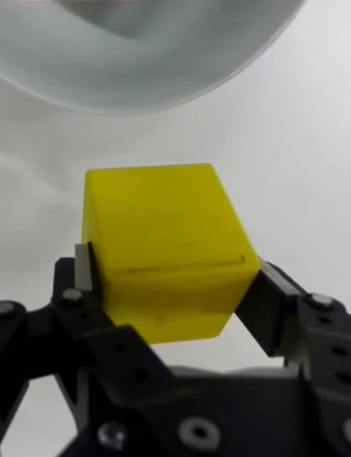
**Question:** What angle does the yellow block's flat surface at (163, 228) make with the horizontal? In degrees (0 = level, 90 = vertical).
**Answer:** 70°

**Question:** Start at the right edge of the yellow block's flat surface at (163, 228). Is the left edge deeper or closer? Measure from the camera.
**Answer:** Closer

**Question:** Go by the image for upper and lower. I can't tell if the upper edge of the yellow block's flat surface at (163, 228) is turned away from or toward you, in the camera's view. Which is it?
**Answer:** Away

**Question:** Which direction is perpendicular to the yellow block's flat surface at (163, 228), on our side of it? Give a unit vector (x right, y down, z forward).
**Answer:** (0.18, -0.67, -0.72)

